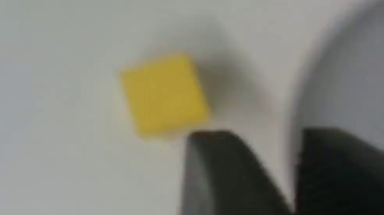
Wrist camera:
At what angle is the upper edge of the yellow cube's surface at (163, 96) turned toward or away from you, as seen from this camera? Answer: 7 degrees away from me
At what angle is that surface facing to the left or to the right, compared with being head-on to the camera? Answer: 2 degrees to the left
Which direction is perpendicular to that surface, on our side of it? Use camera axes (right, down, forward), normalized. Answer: x=0.01, y=-0.11, z=-0.99
